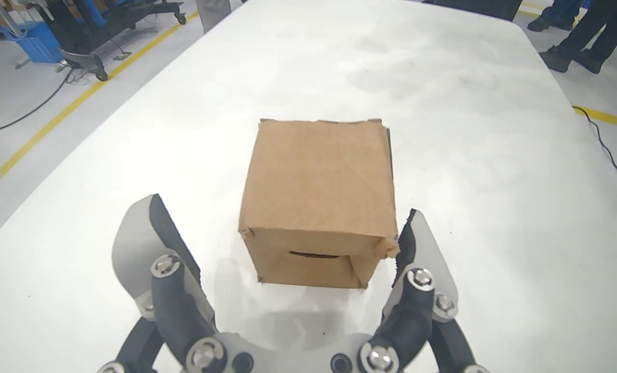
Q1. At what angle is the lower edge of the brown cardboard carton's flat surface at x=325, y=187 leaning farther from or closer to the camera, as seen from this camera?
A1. Closer by 39 deg

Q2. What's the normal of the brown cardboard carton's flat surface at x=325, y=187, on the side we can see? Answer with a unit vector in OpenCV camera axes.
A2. x=0.01, y=-0.64, z=-0.77

